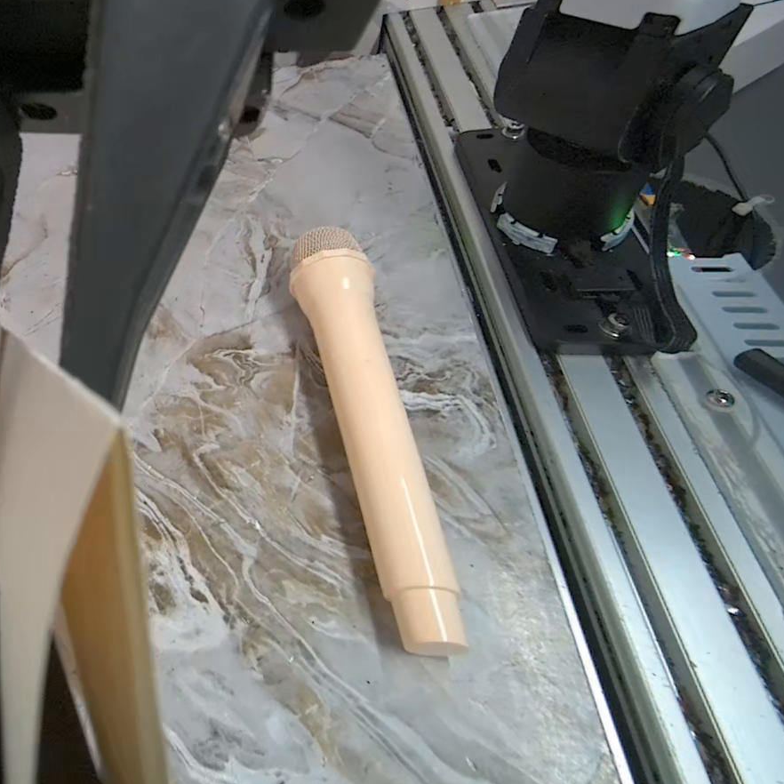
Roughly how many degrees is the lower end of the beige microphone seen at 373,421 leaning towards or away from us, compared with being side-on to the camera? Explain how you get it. Ends: lower 440,655; upper 317,228
Axis, upper to lower (right, down, forward): (0.21, 0.83, -0.51)
Result: towards us by 31°
